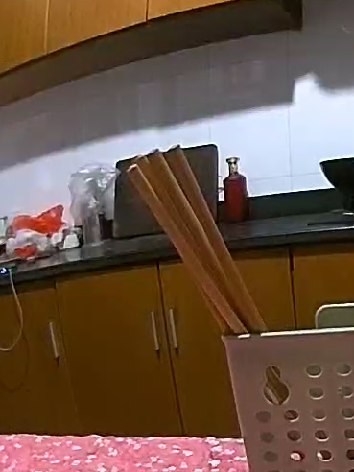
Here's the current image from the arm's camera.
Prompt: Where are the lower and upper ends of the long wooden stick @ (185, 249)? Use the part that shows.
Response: (240, 335) and (133, 162)

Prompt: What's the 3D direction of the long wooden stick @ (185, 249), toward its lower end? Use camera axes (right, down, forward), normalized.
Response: x=0.53, y=0.82, z=0.22

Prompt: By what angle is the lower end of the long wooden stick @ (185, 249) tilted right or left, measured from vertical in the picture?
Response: 32 degrees right

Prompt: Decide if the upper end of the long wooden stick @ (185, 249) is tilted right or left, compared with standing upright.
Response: Left

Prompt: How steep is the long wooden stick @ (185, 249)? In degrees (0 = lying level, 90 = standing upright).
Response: 62 degrees

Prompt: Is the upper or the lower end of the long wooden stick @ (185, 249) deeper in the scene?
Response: Lower

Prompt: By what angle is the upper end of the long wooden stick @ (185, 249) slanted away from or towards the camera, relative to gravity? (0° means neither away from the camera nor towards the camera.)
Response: 12 degrees towards

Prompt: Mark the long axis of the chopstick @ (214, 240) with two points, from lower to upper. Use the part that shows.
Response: (258, 333) and (173, 147)

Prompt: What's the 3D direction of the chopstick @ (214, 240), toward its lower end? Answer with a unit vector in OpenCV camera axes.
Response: x=0.44, y=0.87, z=0.20

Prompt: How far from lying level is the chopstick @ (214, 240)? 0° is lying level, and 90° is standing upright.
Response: 68 degrees

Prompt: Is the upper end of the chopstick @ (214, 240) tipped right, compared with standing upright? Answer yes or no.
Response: No

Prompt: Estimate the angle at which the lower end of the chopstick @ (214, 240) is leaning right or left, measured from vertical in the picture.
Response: 25 degrees right

